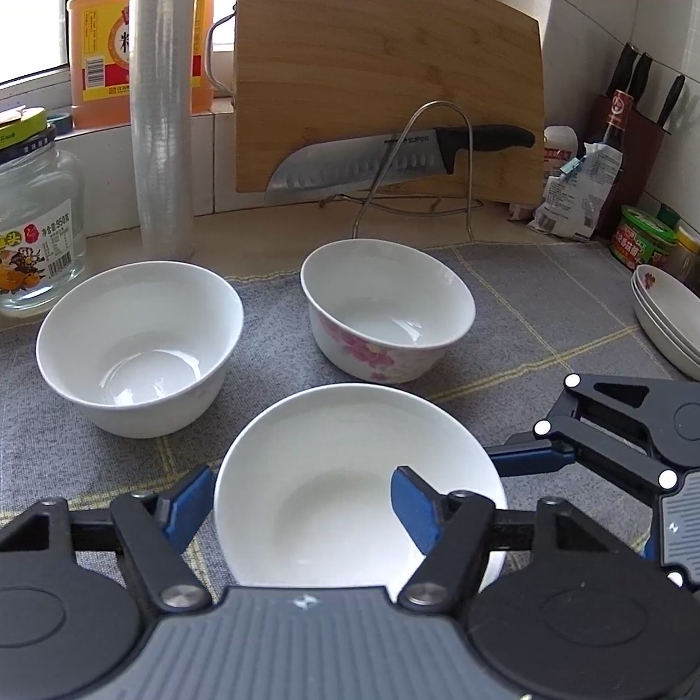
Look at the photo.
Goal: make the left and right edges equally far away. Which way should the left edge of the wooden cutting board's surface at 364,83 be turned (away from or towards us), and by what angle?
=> Turn it away from us by 27°.
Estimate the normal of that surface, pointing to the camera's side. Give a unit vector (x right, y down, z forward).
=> x=0.40, y=0.36, z=-0.84
